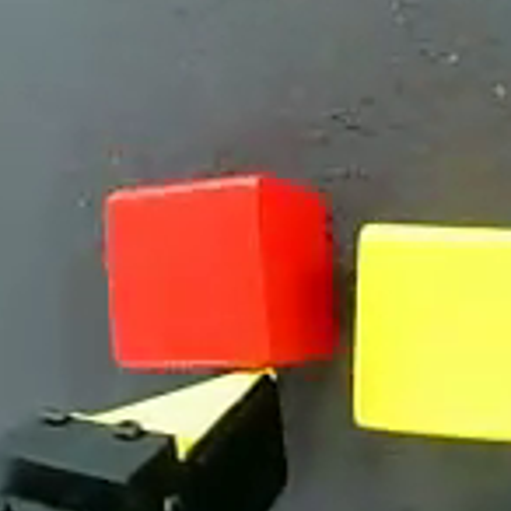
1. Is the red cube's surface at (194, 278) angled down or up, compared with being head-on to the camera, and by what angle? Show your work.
Normal (right, down, forward): x=-0.40, y=-0.02, z=-0.92
Result: 0 deg
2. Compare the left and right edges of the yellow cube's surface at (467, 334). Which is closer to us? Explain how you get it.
Normal (right, down, forward): x=-0.42, y=-0.01, z=-0.91
Result: right
